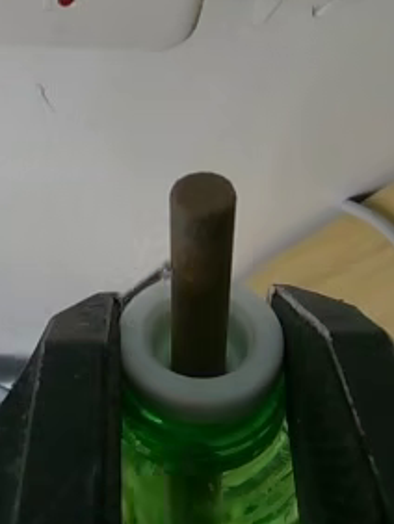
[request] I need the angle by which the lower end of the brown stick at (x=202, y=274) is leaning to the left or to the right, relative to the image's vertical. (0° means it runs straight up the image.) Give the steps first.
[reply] Ends: lower (x=199, y=376); upper (x=204, y=173)
Result: 1 degree left
